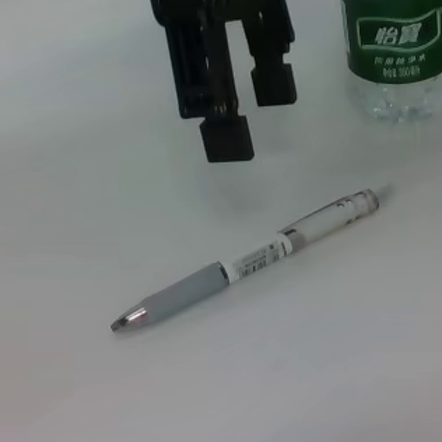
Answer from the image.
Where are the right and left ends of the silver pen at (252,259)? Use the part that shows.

(389,188) and (113,333)

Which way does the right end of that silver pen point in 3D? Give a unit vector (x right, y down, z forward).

[0.86, -0.43, 0.26]

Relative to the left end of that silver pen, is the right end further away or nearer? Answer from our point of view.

further away

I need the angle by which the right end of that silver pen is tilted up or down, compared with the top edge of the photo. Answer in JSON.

{"direction": "up", "degrees": 28}

